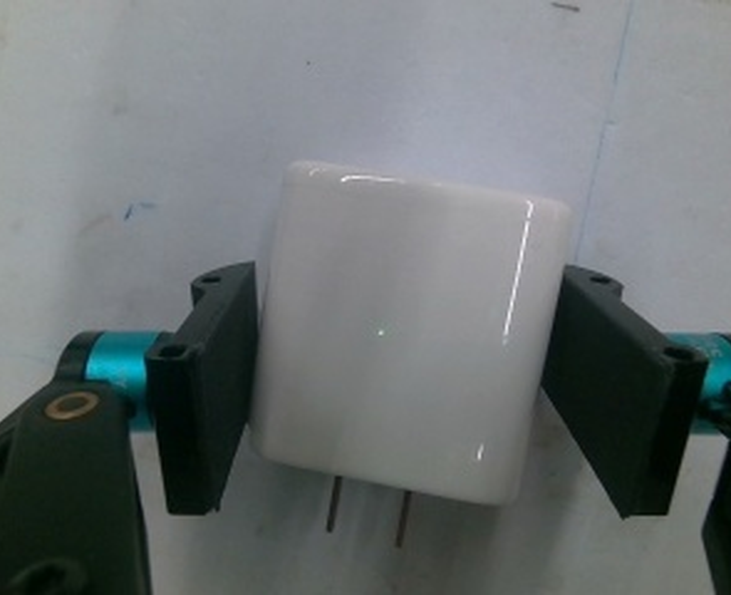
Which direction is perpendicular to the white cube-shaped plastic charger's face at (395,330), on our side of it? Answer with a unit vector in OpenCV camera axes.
x=-0.08, y=0.05, z=-1.00
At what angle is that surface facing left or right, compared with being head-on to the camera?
Left by 1 degree
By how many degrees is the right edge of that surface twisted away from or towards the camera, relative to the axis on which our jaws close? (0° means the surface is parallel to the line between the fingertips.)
Towards the camera by 6 degrees
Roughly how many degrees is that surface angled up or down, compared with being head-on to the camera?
Down by 6 degrees
